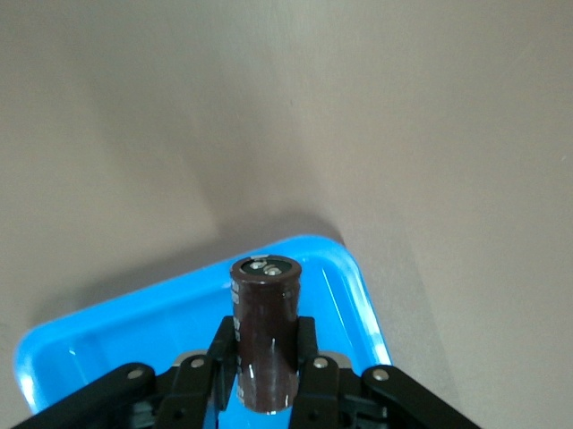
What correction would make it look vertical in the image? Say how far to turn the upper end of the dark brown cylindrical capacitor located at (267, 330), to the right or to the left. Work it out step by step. Ends: upper (266, 256); lower (267, 413)
Result: 0°
